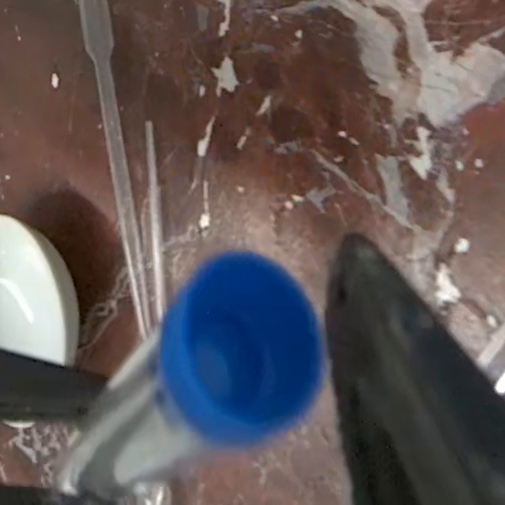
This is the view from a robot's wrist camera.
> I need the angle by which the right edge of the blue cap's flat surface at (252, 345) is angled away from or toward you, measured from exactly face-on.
10° away from me
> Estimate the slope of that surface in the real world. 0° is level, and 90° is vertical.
48°
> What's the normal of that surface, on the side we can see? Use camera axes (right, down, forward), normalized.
x=0.17, y=-0.10, z=-0.98
